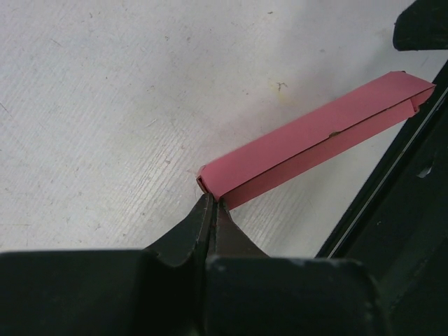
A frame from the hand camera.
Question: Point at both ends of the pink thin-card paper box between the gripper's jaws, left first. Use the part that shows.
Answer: (204, 195) and (431, 79)

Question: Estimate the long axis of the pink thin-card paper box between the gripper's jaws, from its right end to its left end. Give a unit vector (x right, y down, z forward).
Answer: [-0.89, 0.45, -0.11]

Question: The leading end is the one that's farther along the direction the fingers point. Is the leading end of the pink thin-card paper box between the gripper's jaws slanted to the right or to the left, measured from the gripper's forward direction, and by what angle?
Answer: 65 degrees to the right

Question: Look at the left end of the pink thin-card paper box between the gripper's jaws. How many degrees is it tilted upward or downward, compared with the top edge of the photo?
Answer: 27 degrees downward

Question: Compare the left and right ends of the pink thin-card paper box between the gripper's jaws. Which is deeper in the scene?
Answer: the right end

